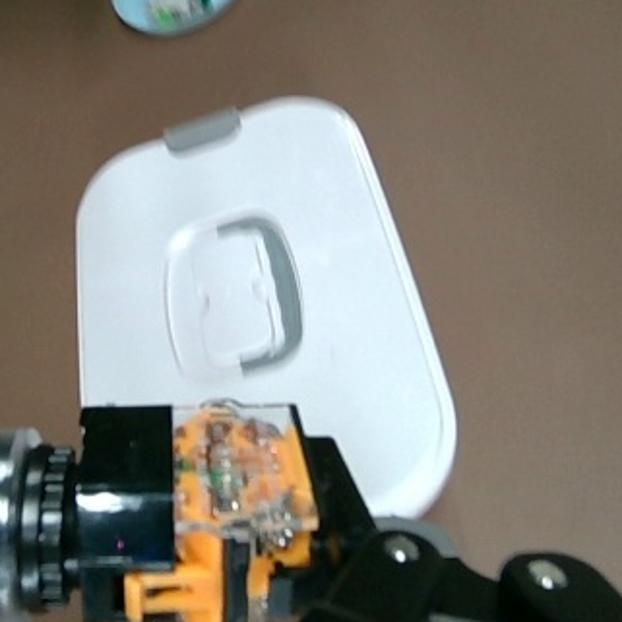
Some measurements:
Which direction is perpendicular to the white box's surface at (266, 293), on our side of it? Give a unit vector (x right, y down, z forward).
[-0.20, -0.41, -0.89]

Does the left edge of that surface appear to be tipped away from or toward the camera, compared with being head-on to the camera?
Away from the camera

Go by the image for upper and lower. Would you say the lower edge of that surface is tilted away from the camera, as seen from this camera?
Nope

